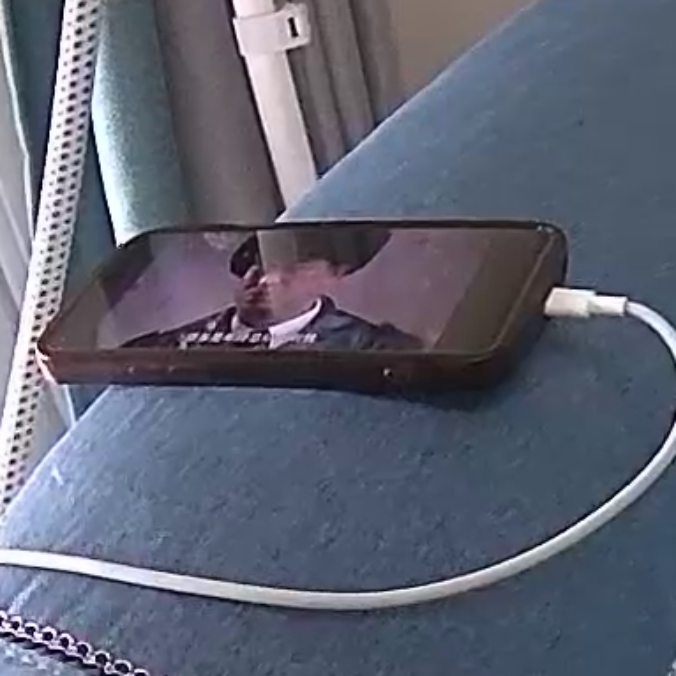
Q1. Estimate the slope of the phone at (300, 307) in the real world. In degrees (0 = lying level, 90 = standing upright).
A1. 1°

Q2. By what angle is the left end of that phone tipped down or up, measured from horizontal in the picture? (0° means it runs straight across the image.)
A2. Down by 1°

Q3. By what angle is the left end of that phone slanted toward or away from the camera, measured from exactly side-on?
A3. Away by 27°

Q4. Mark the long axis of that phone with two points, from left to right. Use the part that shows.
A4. (40, 317) and (563, 305)

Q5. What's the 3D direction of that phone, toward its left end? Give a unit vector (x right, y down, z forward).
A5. (-0.91, -0.01, 0.41)

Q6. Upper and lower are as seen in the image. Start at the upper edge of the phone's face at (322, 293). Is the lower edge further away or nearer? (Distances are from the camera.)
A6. Nearer

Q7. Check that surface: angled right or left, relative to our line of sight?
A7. Left

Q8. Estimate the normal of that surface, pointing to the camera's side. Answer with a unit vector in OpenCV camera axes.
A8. (-0.22, -0.82, -0.52)

